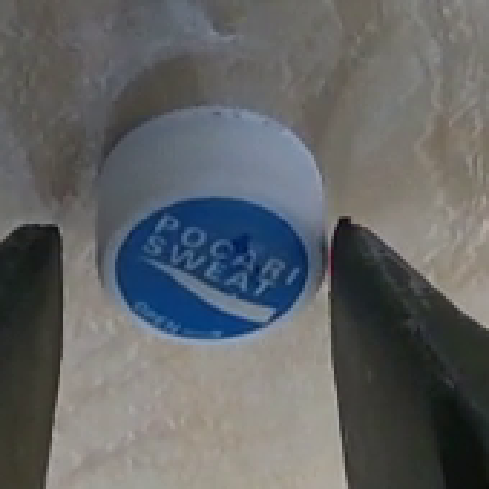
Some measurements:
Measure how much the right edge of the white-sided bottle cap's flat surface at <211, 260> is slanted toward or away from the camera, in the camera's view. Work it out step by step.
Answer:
Normal (right, down, forward): x=0.06, y=0.61, z=-0.79
Result: 3° away from the camera
